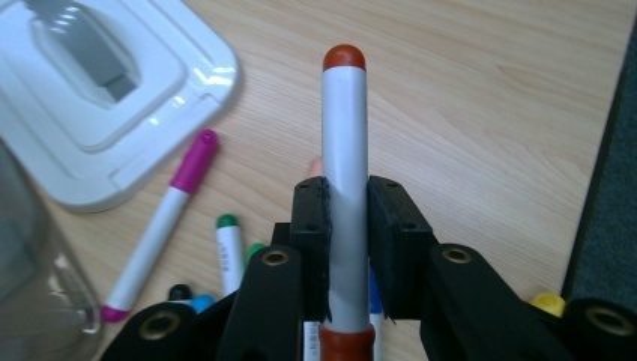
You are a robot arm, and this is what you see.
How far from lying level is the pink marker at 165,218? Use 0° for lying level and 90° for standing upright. 2 degrees
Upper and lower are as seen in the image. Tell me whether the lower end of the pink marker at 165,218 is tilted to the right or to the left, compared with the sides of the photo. Left
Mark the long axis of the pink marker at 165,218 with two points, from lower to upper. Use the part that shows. 109,322 and 212,131
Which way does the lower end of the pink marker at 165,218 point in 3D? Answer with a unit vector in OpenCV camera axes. (-0.39, 0.89, -0.22)
